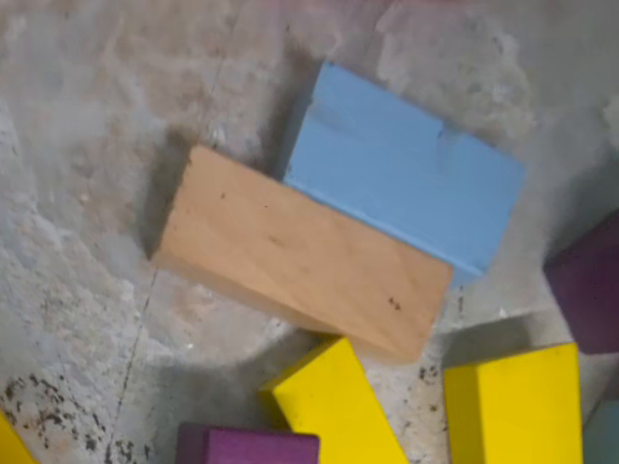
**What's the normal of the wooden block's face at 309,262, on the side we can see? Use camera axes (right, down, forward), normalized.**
x=0.40, y=-0.20, z=-0.89

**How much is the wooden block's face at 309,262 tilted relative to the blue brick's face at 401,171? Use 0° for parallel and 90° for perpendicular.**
1°

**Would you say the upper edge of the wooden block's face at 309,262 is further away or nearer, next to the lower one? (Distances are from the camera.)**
further away

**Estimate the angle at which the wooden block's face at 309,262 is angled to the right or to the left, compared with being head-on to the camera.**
to the right by 24°

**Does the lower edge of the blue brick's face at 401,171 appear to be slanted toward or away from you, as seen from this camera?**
toward me

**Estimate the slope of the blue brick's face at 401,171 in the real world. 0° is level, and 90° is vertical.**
0°

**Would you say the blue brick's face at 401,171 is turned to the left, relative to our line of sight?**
no

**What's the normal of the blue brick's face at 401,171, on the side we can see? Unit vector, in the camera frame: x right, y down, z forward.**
x=0.41, y=-0.22, z=-0.89

